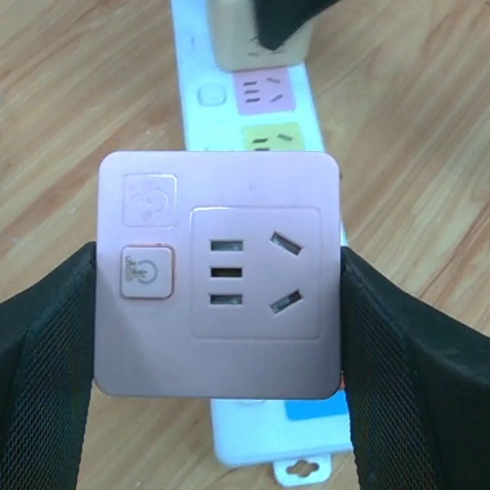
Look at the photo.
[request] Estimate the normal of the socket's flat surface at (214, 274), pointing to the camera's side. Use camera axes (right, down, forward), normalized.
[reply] (0.04, -0.16, -0.99)
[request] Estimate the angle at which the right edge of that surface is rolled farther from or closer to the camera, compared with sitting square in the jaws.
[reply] 0°.
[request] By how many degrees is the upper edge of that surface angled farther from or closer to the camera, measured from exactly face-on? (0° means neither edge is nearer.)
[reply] 6° farther.
